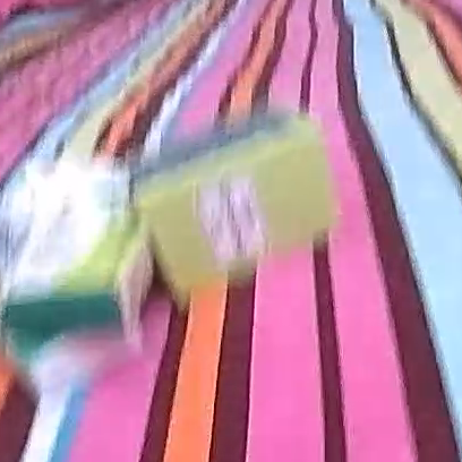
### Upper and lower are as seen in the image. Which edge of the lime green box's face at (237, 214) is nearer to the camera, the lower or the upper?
the upper edge

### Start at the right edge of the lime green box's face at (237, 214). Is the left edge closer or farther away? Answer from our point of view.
closer

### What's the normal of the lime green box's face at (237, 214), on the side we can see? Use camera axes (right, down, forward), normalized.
[0.36, 0.28, -0.89]

